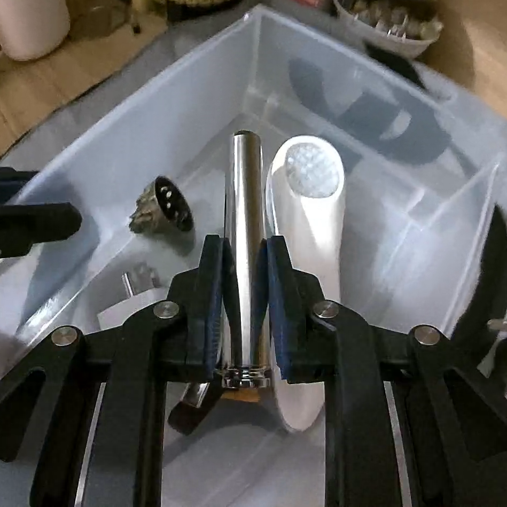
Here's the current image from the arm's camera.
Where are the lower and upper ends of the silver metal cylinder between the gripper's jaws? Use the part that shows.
(244, 388) and (245, 131)
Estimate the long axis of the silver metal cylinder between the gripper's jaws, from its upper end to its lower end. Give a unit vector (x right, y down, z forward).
x=0.01, y=0.94, z=-0.34
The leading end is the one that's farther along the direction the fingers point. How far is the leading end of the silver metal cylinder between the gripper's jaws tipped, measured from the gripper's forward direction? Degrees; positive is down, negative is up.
-40
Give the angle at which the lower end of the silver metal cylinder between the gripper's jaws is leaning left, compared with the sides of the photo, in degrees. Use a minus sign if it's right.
0
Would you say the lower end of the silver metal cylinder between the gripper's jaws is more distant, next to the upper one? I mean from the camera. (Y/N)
N
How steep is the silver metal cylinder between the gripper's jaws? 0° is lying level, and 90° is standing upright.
2°.
